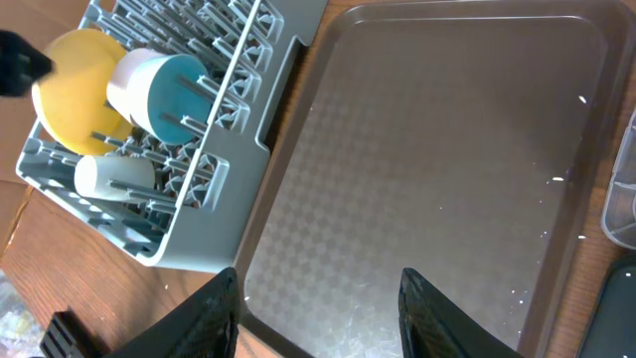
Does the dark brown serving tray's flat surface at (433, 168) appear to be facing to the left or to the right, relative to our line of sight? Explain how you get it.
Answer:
Normal (right, down, forward): x=-0.48, y=-0.26, z=-0.84
Result: left
